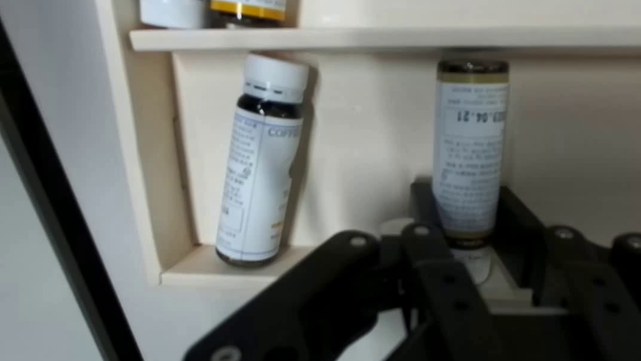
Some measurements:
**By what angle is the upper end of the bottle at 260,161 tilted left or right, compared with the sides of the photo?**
7° right.

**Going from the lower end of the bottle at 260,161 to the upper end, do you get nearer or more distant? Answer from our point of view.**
Nearer.

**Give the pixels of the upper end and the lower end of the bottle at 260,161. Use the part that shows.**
273,58 and 246,266

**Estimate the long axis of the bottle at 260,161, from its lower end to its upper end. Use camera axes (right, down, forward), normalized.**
[0.16, -0.91, -0.37]

